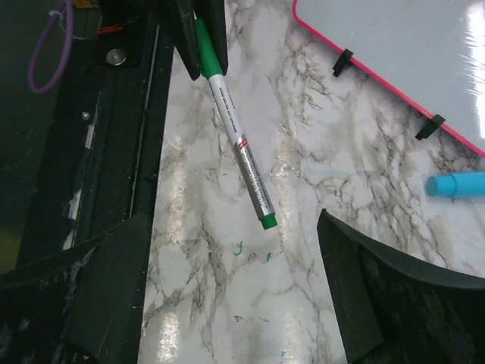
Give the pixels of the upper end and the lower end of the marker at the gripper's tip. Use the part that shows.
column 194, row 20 and column 270, row 228
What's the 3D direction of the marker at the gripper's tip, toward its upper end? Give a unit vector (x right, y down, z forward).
x=-0.33, y=-0.93, z=0.14
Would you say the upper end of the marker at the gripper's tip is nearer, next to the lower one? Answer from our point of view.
No
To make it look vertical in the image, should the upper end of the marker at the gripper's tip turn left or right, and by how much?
Turn it right by 20°
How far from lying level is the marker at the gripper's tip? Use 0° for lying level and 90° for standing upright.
9°
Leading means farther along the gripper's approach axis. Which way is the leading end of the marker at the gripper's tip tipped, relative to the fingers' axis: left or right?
Left
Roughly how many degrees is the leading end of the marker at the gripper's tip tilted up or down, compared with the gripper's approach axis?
Up by 32°
